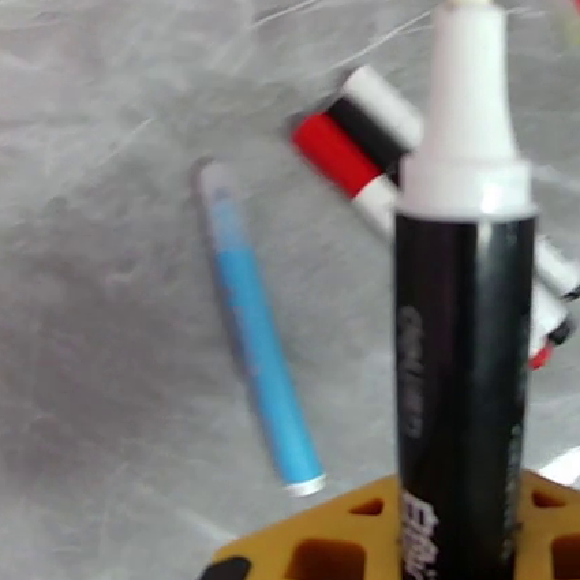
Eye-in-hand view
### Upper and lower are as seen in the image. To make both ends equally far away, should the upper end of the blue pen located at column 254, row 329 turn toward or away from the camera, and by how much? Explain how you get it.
Ends: upper column 212, row 158; lower column 310, row 494
Axis, lower to upper (right, down, forward): [-0.27, -0.95, 0.15]
Result: Turn it toward the camera by 6°.

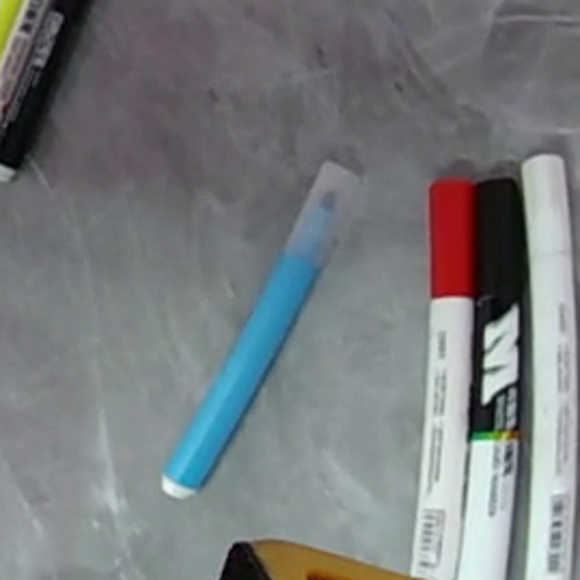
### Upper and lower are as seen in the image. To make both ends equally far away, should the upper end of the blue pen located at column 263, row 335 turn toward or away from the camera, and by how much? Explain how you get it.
Ends: upper column 342, row 167; lower column 174, row 497
Axis, lower to upper (right, down, forward): [0.44, -0.90, -0.08]
Result: Turn it away from the camera by 8°.

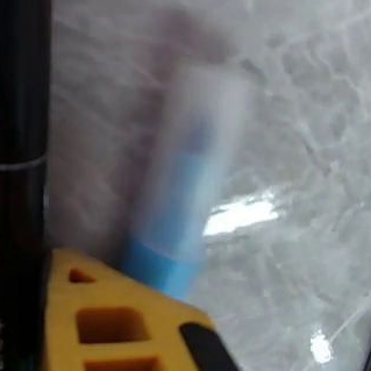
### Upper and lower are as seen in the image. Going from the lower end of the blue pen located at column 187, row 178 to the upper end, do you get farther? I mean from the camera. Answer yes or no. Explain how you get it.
Ends: upper column 215, row 61; lower column 150, row 290
Axis, lower to upper (right, down, forward): [0.24, -0.91, -0.34]
Result: No.

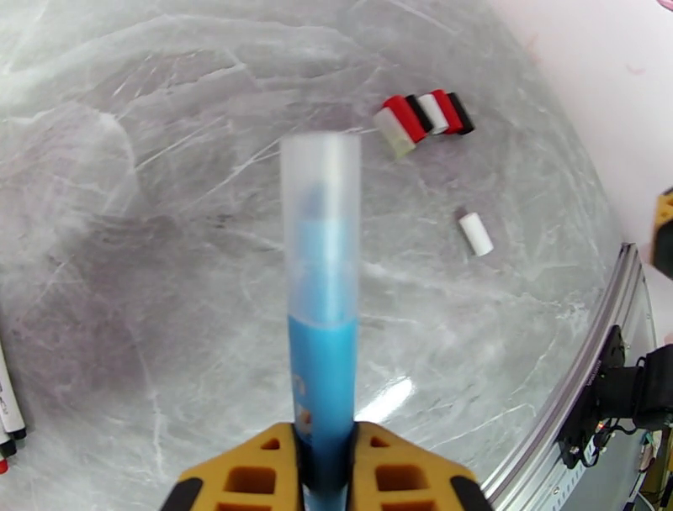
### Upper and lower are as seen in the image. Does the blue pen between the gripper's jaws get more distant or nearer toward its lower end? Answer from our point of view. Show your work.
Ends: lower column 325, row 510; upper column 321, row 132
Axis, upper to lower (right, down, forward): [0.00, 0.97, 0.23]
Result: More distant.

